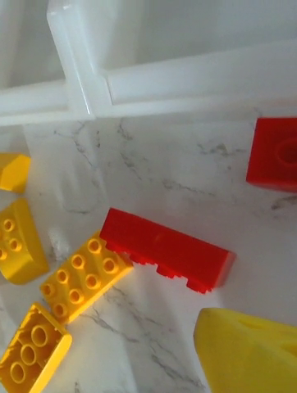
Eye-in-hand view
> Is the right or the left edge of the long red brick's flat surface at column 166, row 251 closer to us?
The right edge
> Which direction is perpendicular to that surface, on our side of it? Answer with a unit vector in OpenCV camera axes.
[-0.31, -0.19, -0.93]
